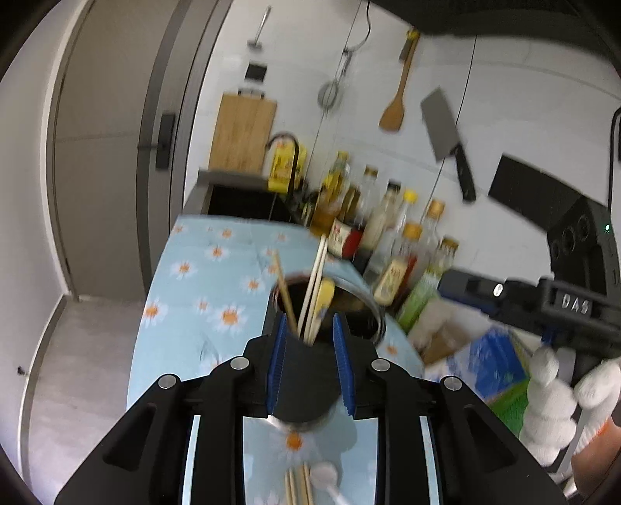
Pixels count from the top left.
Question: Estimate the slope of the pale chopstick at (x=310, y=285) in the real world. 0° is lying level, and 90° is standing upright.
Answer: 59°.

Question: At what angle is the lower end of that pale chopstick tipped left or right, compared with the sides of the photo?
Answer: Left by 15°.

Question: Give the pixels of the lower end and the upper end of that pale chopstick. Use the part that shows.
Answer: (x=297, y=335) and (x=324, y=234)

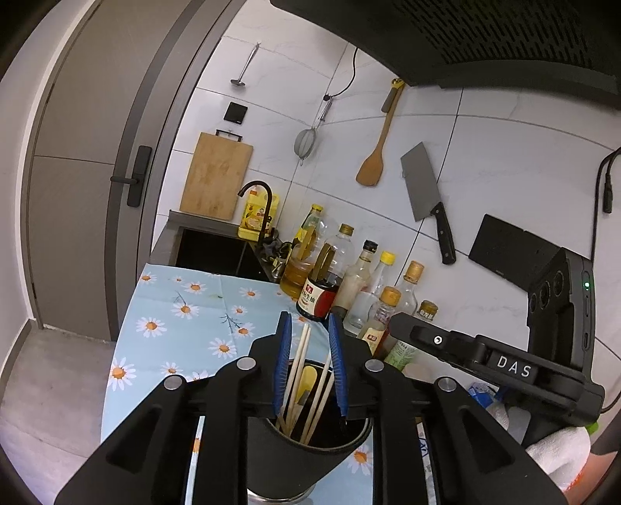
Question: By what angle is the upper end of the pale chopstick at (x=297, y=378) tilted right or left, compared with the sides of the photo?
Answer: Right by 12°.

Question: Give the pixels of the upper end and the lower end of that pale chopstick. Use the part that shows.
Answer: (x=309, y=324) and (x=285, y=431)

